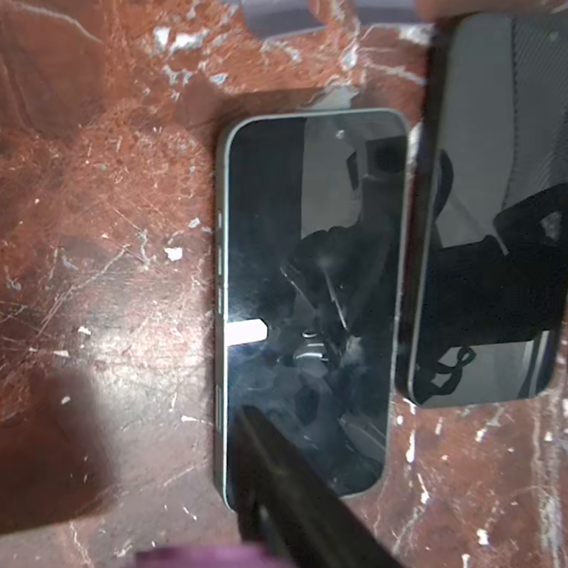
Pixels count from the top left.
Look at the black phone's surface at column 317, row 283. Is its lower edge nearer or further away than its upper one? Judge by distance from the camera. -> further away
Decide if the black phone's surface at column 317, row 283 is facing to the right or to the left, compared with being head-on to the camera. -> to the right
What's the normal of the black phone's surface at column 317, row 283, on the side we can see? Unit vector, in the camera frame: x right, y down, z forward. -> x=0.54, y=0.35, z=-0.76
